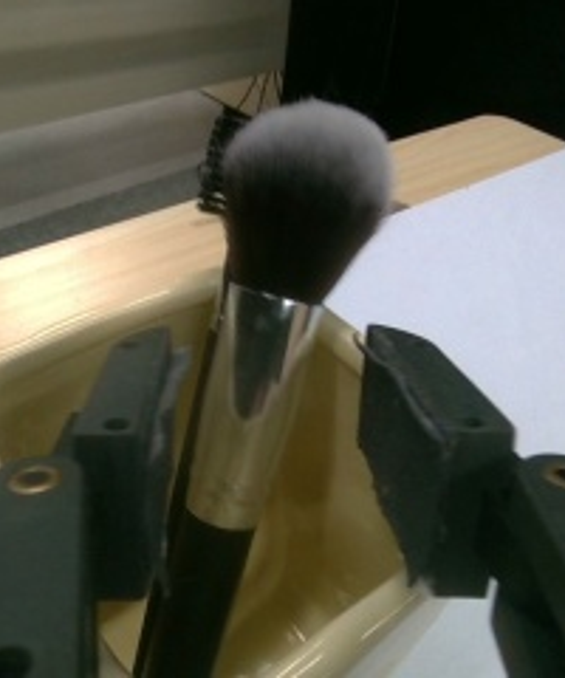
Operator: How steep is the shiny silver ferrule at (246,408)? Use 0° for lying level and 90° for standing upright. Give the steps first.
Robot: Ends: upper (273,293); lower (219,526)
Axis, lower to upper (right, down, forward): x=0.22, y=-0.96, z=-0.19
Up: x=0.16, y=-0.73, z=-0.66
Result: 59 degrees
